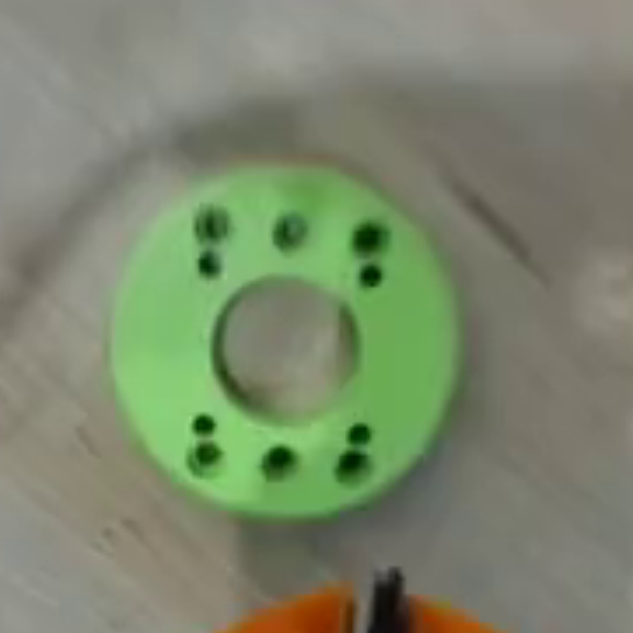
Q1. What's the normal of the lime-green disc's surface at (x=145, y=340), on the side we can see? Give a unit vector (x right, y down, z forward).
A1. [0.04, 0.13, -0.99]

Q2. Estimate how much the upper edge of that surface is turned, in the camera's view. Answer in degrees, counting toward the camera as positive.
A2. 8

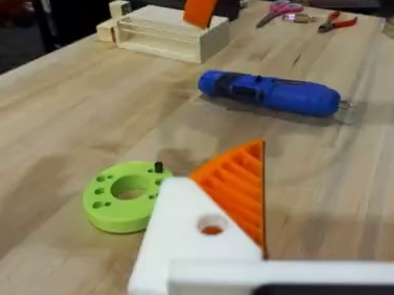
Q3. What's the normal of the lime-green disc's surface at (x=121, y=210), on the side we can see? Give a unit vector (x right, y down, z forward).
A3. [-0.06, -0.80, -0.60]

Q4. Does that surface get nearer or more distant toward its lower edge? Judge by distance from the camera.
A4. nearer

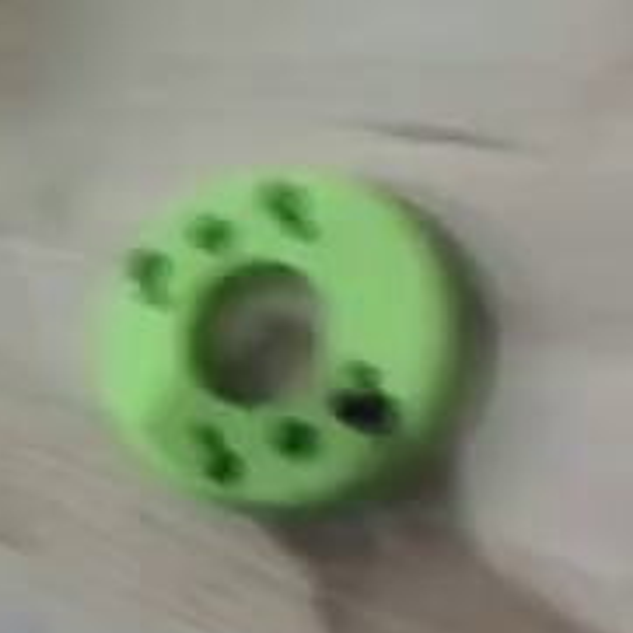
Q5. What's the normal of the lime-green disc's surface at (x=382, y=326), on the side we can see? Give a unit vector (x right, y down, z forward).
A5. [-0.35, -0.20, -0.91]

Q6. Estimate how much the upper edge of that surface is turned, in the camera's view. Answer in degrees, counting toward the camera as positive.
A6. -12

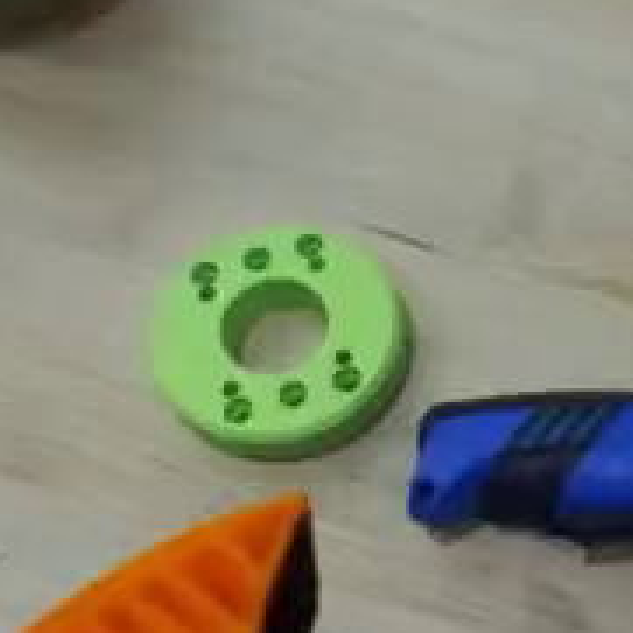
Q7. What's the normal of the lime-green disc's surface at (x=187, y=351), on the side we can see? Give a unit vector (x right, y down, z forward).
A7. [-0.19, -0.48, -0.86]

